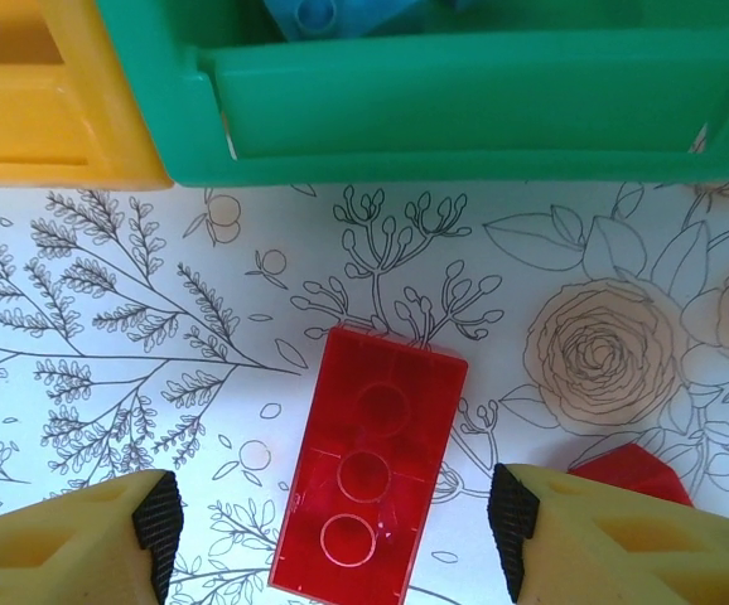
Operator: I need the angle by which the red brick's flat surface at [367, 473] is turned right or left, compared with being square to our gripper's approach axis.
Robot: 7 degrees left.
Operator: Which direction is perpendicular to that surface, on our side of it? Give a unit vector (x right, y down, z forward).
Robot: [-0.04, 0.05, -1.00]
